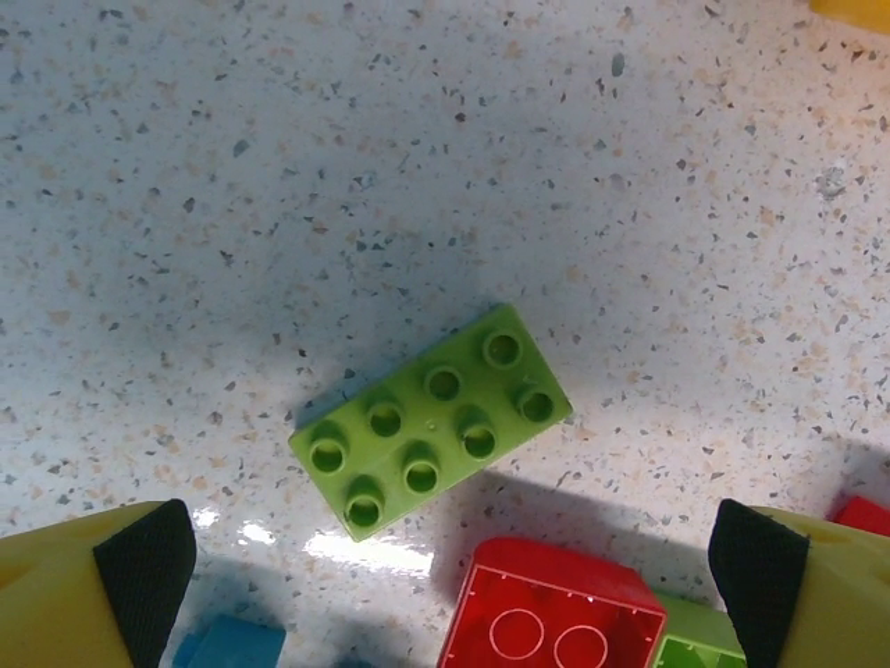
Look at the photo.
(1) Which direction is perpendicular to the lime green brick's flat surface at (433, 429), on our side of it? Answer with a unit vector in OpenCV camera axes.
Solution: (0.03, 0.08, -1.00)
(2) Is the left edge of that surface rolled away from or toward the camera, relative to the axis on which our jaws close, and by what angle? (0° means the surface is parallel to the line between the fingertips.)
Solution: toward by 3 degrees
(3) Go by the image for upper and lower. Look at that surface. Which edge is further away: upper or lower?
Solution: lower
